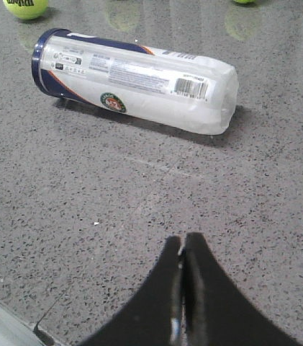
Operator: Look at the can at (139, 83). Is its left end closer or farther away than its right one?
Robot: farther away
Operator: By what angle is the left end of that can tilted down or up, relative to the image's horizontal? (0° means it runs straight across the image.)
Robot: up by 15°
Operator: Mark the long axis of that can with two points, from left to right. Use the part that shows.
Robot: (32, 54) and (235, 109)
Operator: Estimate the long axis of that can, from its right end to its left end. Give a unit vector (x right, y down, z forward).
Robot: [-0.88, -0.31, 0.36]
